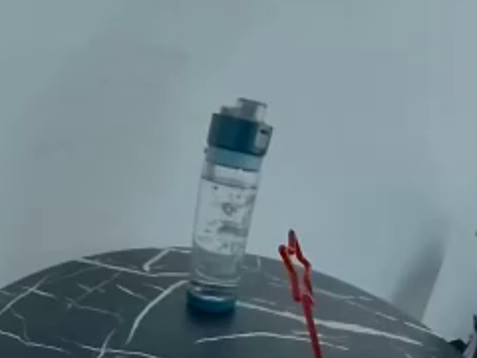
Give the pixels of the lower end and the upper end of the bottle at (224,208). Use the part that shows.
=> (211,312) and (247,99)
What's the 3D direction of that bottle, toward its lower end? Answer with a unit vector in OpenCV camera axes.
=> [-0.20, 0.97, 0.12]
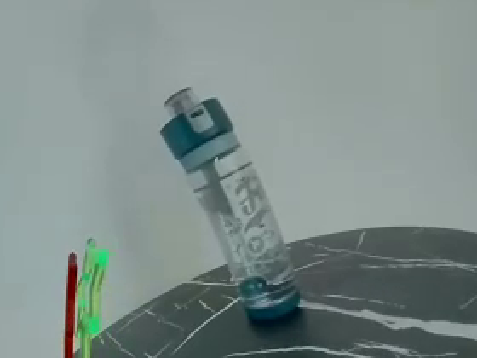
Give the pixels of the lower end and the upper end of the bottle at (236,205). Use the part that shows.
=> (277,319) and (175,93)
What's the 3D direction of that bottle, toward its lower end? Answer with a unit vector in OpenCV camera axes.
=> [0.42, 0.90, 0.07]
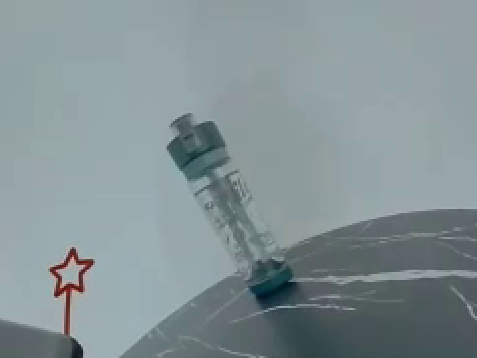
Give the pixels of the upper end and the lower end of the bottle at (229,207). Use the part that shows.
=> (178,117) and (276,290)
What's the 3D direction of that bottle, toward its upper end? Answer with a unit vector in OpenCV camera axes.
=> [-0.47, -0.88, 0.06]
